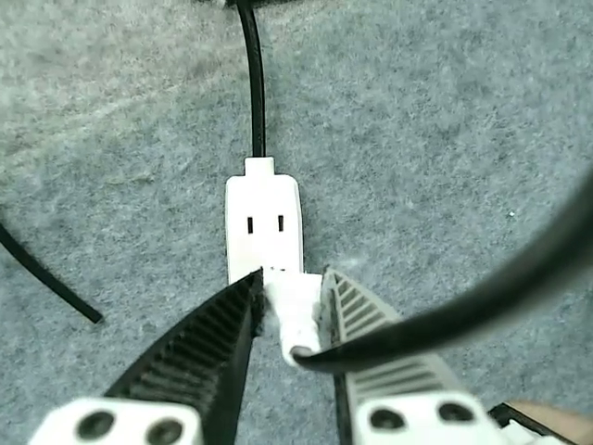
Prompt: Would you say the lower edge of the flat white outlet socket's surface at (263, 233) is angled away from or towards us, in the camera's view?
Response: Away.

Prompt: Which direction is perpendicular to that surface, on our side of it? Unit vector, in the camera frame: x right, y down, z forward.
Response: (0.14, 0.13, -0.98)

